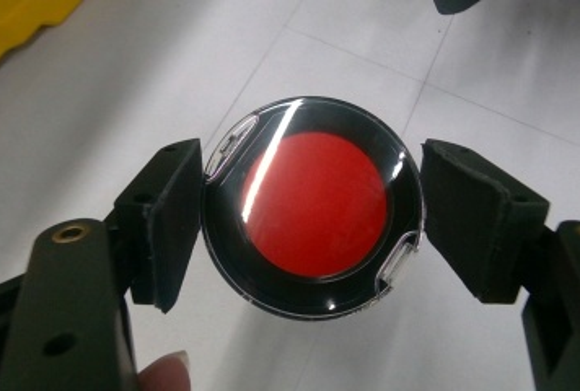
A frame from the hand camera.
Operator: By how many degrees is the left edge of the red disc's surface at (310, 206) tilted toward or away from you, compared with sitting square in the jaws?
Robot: toward me by 1°
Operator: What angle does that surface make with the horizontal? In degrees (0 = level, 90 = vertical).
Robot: 13°
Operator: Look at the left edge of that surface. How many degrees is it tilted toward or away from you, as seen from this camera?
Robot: toward me by 5°
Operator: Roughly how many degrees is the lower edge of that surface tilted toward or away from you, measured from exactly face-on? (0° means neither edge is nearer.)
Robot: toward me by 6°
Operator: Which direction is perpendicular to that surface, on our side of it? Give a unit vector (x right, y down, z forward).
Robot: (0.03, -0.14, -0.99)
